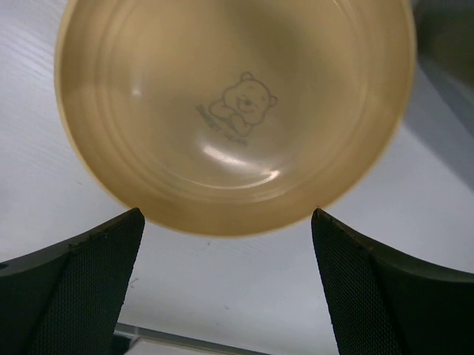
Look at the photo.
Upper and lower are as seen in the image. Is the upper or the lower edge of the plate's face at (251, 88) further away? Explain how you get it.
Normal (right, down, forward): [0.10, 0.61, -0.78]
Result: The lower edge
